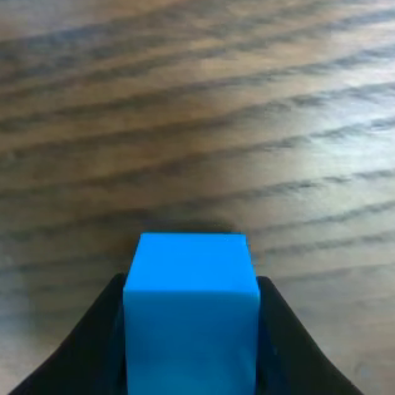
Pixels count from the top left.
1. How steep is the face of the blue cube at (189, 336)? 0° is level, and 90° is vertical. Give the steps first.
Normal (right, down, forward): [0.05, 0.21, -0.98]
Up: [0.04, 0.33, -0.94]
Result: 7°
